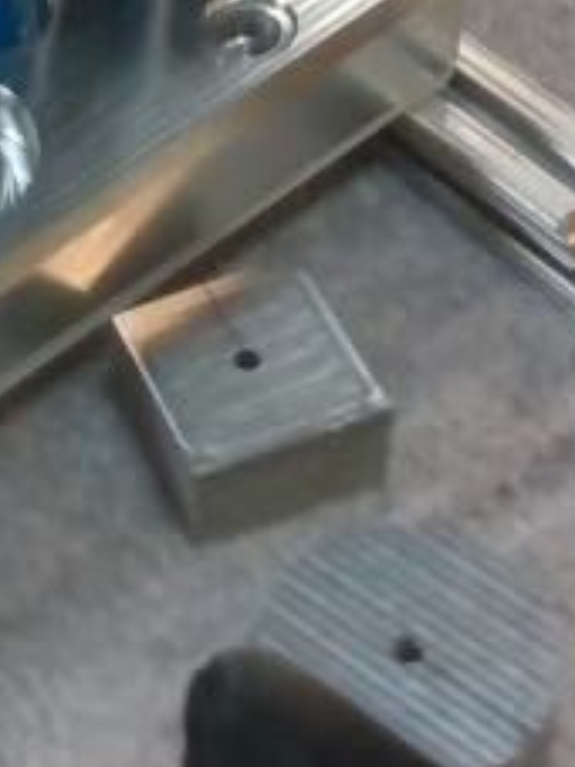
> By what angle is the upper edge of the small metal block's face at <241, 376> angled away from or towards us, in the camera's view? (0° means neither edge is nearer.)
32° away
